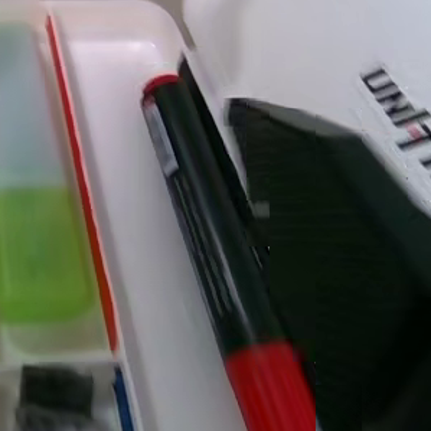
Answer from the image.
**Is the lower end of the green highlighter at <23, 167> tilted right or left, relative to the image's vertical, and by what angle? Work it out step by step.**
Ends: lower <43, 324>; upper <4, 20>
Result: right by 7 degrees

